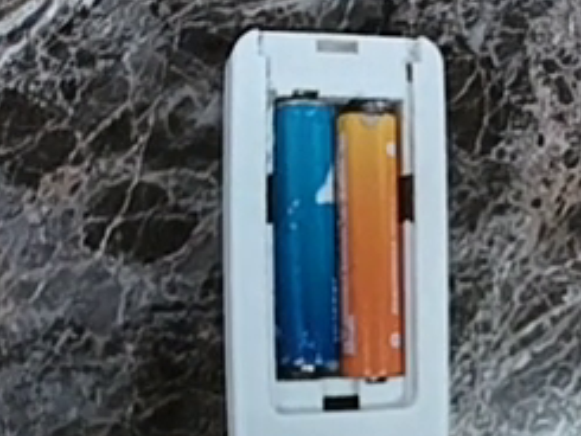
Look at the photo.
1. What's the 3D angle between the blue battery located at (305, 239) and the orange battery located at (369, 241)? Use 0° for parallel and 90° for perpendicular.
0 degrees
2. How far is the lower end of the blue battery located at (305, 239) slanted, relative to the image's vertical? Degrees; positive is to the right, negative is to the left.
1
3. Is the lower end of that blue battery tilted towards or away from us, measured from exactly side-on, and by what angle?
3 degrees towards
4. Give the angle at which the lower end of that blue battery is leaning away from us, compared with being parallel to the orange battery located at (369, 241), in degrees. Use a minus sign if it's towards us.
0
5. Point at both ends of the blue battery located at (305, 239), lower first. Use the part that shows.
(308, 377) and (304, 100)
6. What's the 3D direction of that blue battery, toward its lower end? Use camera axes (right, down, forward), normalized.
[0.01, 1.00, -0.08]
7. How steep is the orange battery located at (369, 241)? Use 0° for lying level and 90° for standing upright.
1 degree
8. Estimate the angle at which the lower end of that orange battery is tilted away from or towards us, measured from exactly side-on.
3 degrees towards
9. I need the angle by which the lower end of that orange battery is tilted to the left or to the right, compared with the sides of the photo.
1 degree right
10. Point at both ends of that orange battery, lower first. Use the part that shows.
(372, 378) and (367, 105)
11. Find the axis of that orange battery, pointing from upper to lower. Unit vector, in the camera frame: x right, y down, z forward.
[0.01, 1.00, -0.08]
